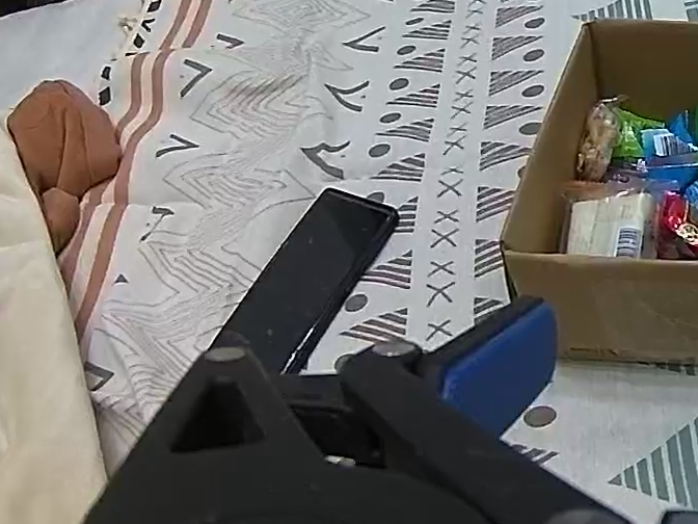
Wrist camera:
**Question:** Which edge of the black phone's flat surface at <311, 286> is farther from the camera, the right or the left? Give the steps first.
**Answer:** Normal (right, down, forward): (-0.36, -0.61, -0.71)
Result: the left edge

